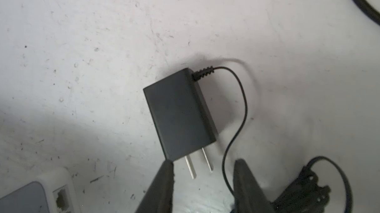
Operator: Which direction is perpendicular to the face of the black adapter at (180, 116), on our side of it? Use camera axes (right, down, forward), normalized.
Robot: [-0.21, 0.03, -0.98]
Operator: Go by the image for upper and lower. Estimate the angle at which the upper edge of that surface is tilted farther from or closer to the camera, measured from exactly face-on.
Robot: 4° closer
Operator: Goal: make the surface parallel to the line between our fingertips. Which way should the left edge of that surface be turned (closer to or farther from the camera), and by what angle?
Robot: Turn it 9° closer to the camera
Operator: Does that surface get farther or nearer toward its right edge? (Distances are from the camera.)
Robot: Nearer
